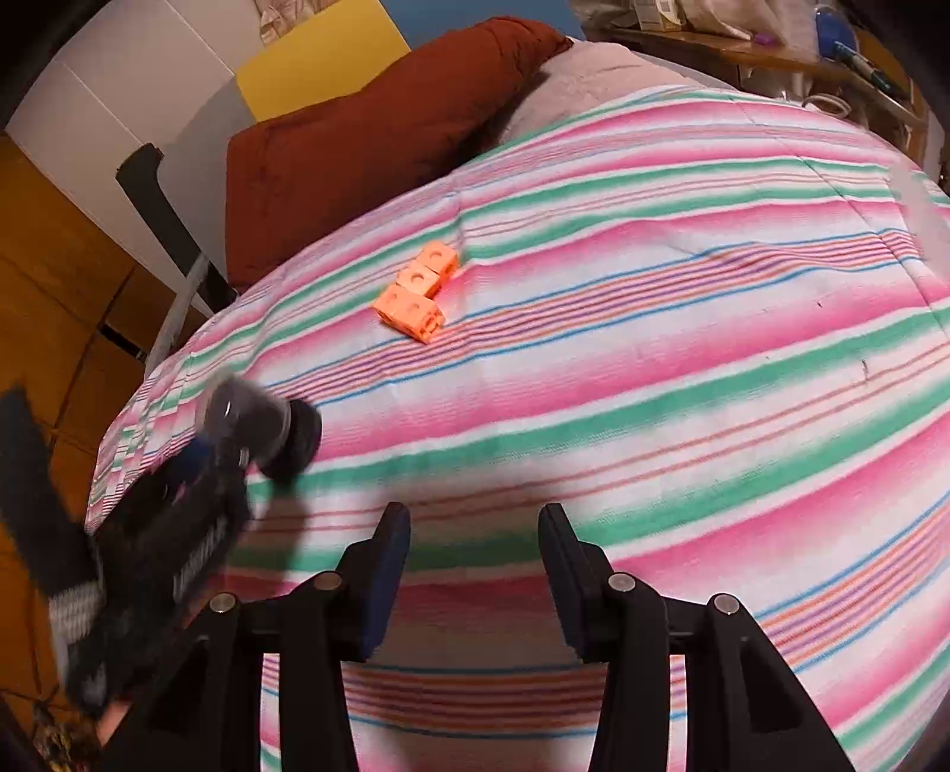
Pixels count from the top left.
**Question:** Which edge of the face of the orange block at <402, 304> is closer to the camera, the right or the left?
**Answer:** The right edge

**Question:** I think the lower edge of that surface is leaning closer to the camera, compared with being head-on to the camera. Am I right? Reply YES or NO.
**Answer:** YES

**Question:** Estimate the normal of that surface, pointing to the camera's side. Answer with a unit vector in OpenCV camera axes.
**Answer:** (-0.27, -0.37, -0.89)

